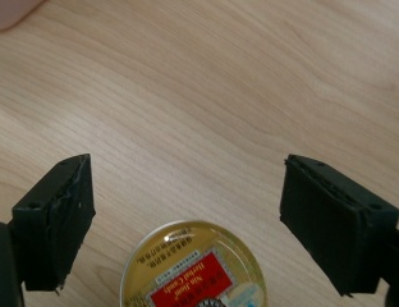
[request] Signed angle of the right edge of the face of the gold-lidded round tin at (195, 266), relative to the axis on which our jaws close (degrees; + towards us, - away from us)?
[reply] -8
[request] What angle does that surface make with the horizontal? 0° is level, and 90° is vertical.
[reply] 2°
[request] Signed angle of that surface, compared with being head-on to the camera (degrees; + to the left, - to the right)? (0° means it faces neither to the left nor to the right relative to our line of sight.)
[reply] -14
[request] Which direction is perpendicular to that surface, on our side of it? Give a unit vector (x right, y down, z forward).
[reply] x=0.26, y=-0.32, z=-0.91
